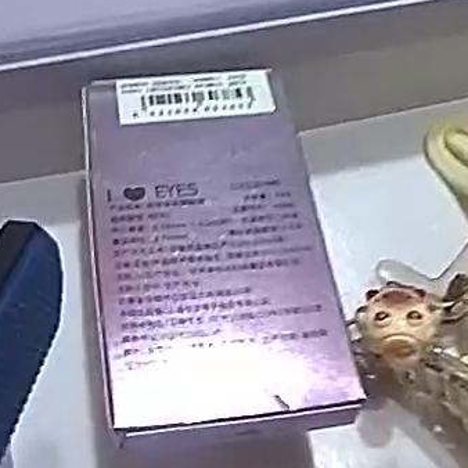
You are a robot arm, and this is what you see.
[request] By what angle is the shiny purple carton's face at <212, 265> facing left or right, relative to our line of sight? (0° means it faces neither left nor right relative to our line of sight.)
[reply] 5° right.
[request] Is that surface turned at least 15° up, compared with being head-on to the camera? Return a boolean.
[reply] True
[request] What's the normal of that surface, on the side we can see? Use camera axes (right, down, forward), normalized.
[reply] (0.09, -0.52, -0.85)
